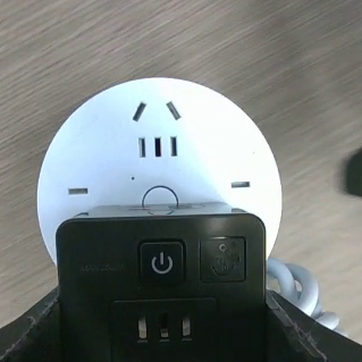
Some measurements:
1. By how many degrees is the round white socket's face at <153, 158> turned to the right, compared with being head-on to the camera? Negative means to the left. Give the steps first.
Normal (right, down, forward): x=0.06, y=-0.01, z=-1.00
Result: 0
